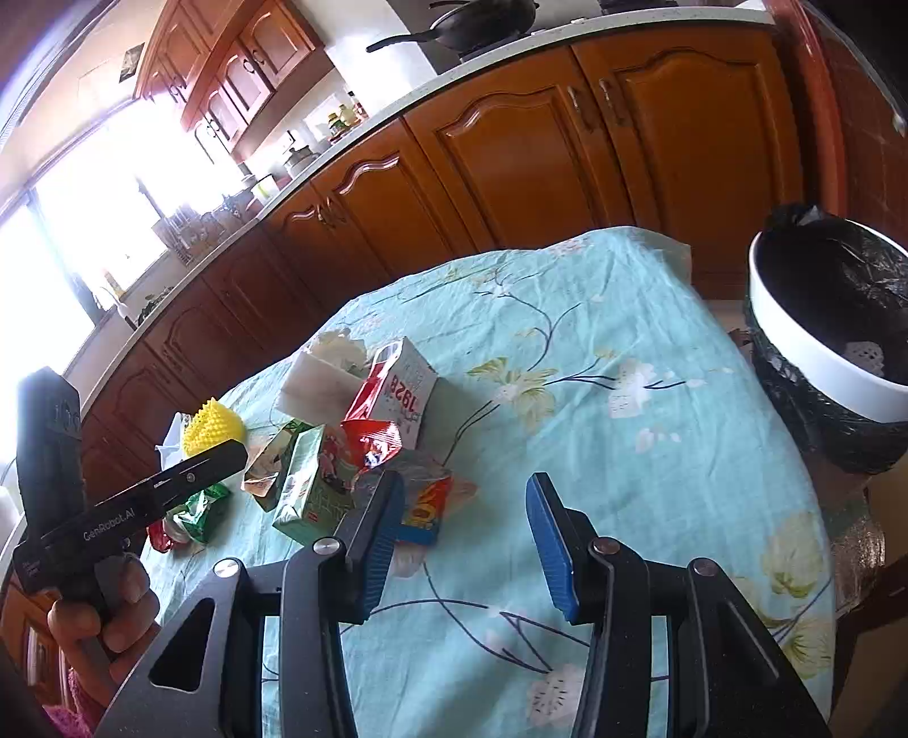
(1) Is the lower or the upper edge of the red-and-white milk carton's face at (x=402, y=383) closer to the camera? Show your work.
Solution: Normal (right, down, forward): x=0.83, y=-0.23, z=-0.51
Result: lower
